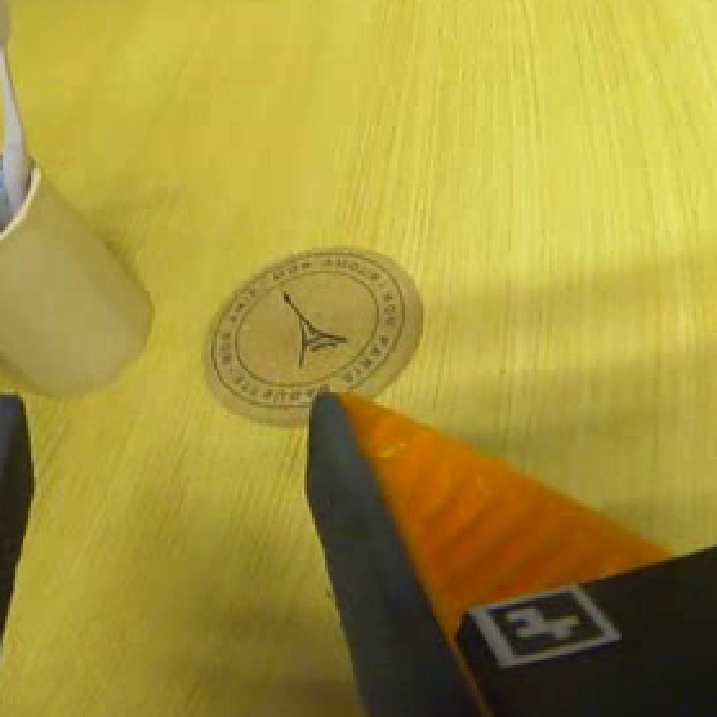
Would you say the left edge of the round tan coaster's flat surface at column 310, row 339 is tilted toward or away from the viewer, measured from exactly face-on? Away from the viewer.
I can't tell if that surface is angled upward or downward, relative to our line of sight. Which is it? Upward.
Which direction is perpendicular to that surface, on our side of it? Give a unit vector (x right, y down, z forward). [-0.35, -0.47, -0.81]
